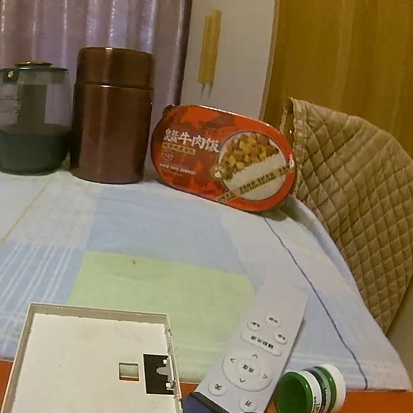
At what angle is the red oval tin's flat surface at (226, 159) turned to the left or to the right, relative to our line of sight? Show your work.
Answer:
Normal (right, down, forward): (-0.17, -0.02, -0.99)
Result: Left by 6°.
